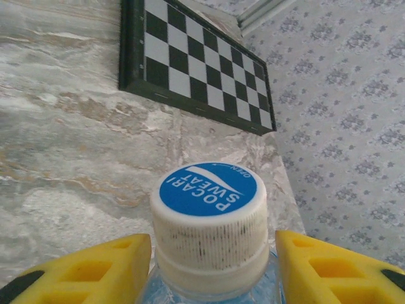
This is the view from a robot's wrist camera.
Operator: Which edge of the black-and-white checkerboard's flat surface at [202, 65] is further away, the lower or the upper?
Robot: upper
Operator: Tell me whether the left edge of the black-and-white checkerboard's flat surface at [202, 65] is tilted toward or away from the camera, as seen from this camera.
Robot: toward
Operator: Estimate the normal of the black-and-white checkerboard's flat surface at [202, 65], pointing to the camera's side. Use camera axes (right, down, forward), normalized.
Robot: x=0.69, y=-0.24, z=-0.69
